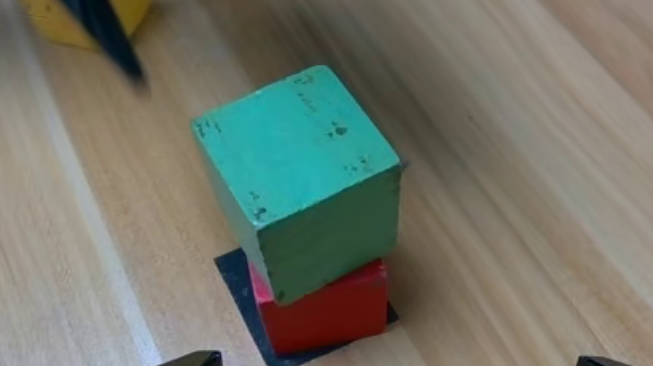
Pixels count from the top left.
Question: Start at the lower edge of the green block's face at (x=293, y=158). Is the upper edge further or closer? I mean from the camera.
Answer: Further

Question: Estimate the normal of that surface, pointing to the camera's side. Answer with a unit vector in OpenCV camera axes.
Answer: [-0.03, -0.68, -0.73]

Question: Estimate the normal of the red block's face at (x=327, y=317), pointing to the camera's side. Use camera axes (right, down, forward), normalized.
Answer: [0.25, 0.72, -0.64]

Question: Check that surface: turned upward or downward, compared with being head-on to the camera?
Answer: Down

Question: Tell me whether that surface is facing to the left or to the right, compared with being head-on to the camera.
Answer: Right

